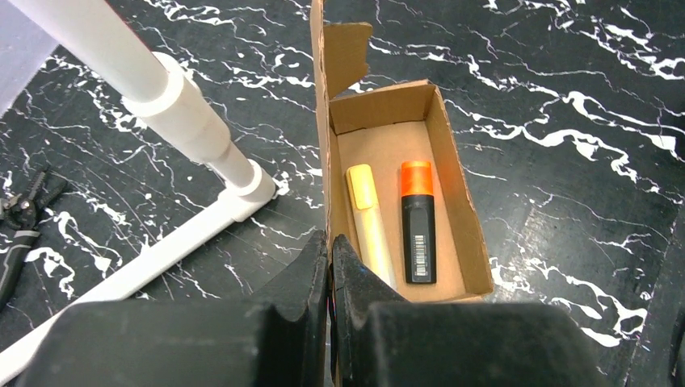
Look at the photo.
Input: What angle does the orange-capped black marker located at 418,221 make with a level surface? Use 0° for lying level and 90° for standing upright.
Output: 2 degrees
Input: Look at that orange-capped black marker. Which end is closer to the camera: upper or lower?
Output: the lower end
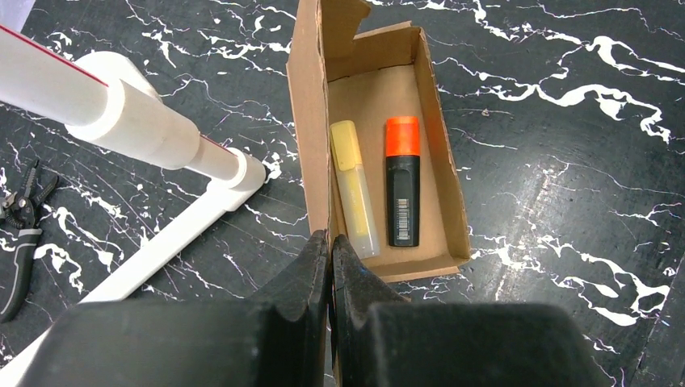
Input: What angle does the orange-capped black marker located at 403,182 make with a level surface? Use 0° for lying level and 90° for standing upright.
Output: 5 degrees
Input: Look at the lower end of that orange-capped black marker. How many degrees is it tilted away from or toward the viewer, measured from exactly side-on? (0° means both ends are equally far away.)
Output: 4 degrees toward the viewer
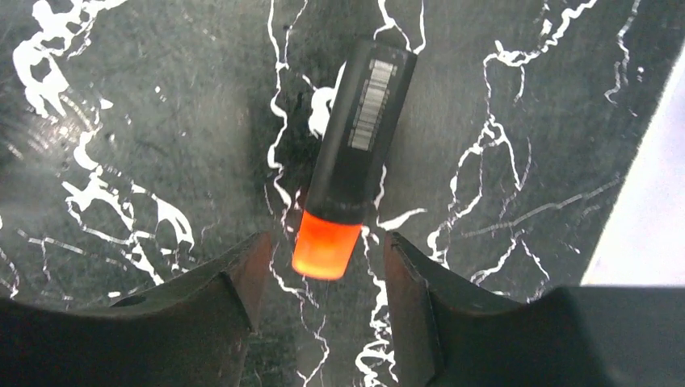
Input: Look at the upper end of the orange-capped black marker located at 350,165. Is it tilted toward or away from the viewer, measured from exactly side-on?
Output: toward the viewer
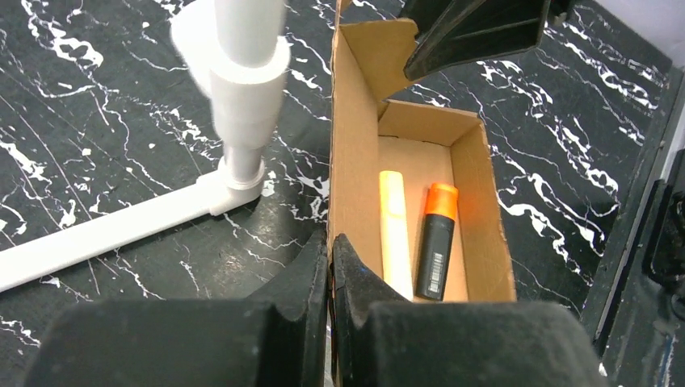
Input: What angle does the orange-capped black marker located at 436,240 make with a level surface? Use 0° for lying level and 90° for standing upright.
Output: 1 degree
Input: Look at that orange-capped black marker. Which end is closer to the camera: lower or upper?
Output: the lower end
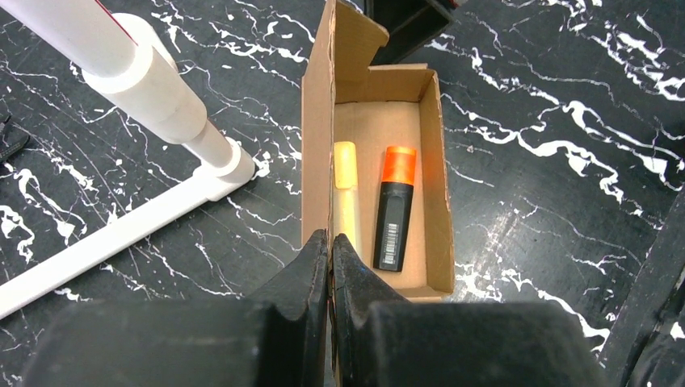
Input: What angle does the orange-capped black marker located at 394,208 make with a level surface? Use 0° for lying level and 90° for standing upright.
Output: 5 degrees
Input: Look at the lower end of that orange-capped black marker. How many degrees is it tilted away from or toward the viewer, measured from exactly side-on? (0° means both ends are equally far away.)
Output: 6 degrees toward the viewer
